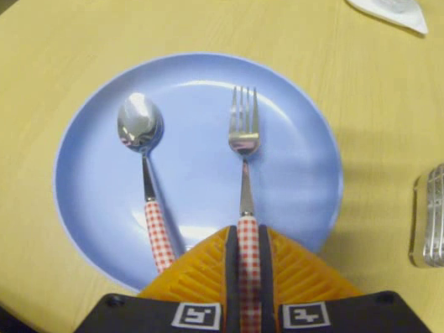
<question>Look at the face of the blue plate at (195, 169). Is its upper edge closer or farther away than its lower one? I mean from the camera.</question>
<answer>farther away</answer>
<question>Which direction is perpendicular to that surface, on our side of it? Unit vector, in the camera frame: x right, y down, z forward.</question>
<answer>[-0.03, -0.29, -0.96]</answer>
